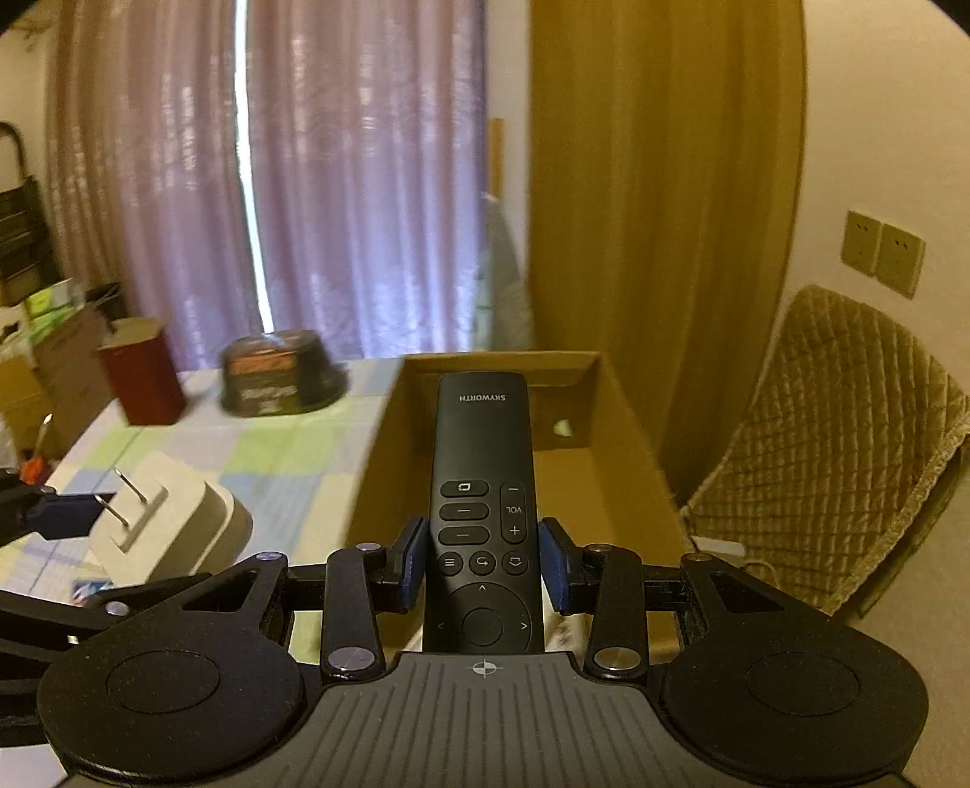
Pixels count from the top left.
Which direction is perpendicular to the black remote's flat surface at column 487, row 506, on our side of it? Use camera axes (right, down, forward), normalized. [0.03, -0.68, -0.73]
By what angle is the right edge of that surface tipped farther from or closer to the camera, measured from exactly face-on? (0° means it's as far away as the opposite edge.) 2° farther from the camera
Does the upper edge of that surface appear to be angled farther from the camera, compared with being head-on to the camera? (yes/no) yes
